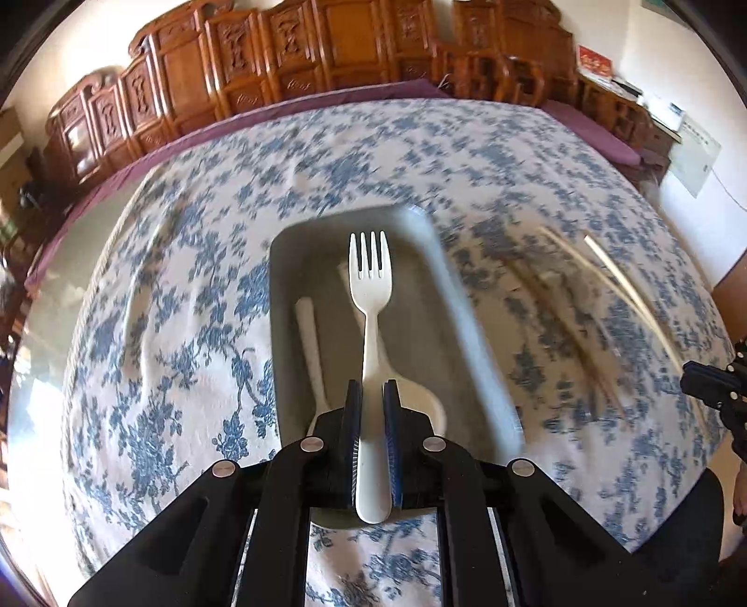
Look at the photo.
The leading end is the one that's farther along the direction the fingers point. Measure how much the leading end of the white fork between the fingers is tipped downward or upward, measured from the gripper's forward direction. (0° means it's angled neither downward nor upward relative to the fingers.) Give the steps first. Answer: Ends: upper (369,231); lower (375,523)
Axis, lower to upper (right, down, forward): (-0.02, -0.74, 0.67)
Fingers: (-0.01, -0.22, 0.98)
Result: 35 degrees upward.
